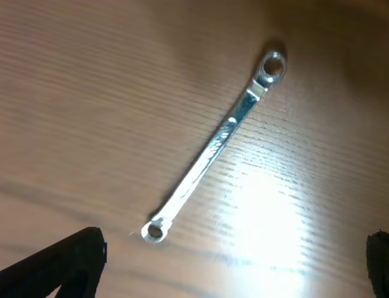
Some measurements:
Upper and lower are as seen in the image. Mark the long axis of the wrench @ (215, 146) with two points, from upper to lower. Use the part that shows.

(281, 54) and (147, 242)

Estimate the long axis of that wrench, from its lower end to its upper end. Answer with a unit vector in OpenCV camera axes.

[0.51, -0.76, -0.40]

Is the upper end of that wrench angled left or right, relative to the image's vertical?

Right

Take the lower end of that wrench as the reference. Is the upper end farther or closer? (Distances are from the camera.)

Closer

